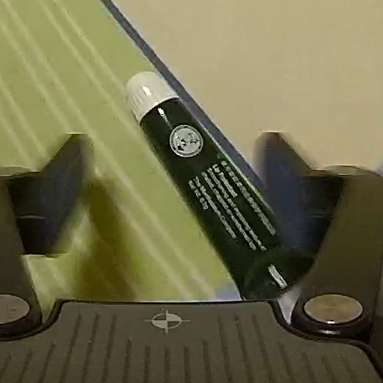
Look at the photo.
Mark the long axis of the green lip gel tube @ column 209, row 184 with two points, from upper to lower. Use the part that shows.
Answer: column 136, row 74 and column 283, row 292
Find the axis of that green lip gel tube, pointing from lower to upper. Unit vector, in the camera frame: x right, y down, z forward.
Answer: (-0.54, -0.83, 0.11)
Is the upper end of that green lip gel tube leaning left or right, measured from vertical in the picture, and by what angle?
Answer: left by 34°
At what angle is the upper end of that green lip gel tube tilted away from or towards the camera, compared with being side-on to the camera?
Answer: away from the camera by 7°
